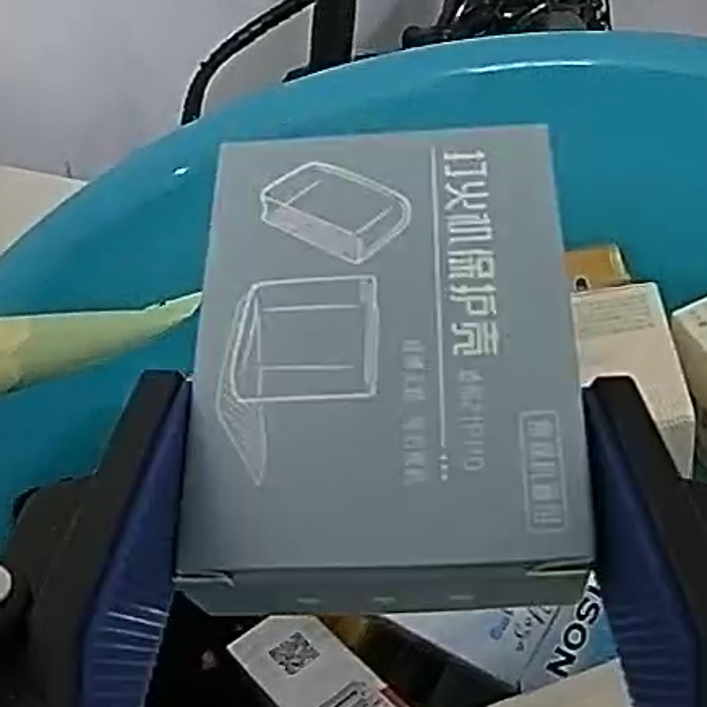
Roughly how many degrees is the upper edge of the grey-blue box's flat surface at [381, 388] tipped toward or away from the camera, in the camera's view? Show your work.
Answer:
Normal (right, down, forward): [-0.12, -0.44, -0.89]
Result: Away by 24 deg
